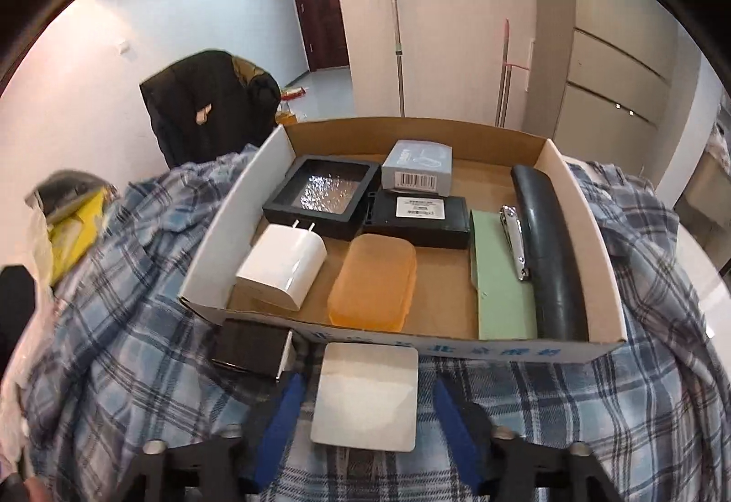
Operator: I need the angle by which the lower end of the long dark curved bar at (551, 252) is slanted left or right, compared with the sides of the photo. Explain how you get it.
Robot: Ends: lower (563, 344); upper (525, 163)
Result: Right by 12 deg
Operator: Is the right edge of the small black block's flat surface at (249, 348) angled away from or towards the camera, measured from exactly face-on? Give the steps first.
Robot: Normal (right, down, forward): (-0.15, -0.53, -0.83)
Result: Towards
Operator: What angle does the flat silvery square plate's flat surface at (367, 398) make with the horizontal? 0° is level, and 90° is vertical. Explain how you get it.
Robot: Normal (right, down, forward): (-0.08, -0.63, -0.77)
Up: (-0.09, -0.65, -0.75)
Result: 2 deg
